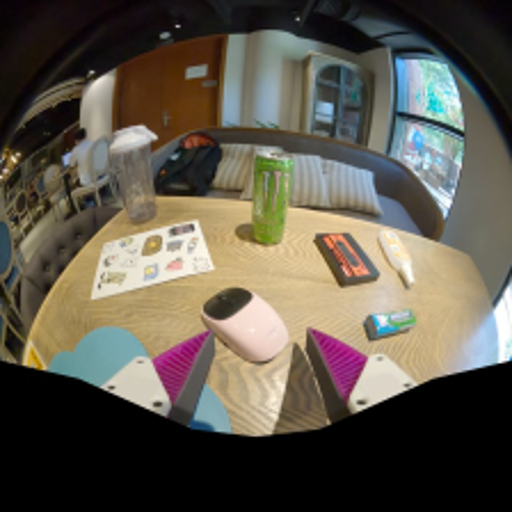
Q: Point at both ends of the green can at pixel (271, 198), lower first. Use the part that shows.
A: (266, 243) and (275, 152)
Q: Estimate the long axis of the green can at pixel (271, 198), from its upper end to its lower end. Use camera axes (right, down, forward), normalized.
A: [-0.05, 0.76, 0.65]
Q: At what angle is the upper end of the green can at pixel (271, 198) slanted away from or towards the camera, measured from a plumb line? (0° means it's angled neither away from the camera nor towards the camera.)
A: 0 degrees.
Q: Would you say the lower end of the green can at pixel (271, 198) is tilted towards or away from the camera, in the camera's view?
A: Away.
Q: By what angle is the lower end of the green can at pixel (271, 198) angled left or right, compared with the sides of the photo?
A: 5 degrees left.
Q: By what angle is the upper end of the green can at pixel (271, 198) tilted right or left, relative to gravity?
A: 0 degrees.
